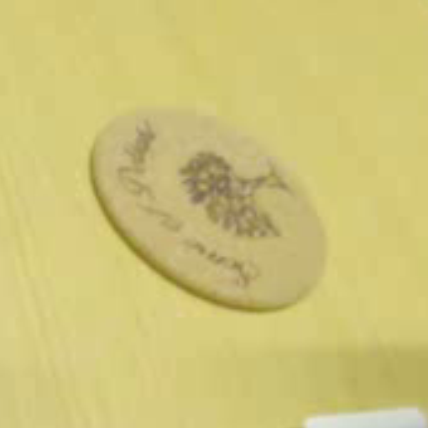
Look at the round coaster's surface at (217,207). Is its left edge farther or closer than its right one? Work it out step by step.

Normal (right, down, forward): (0.46, -0.62, -0.63)
Result: Closer.

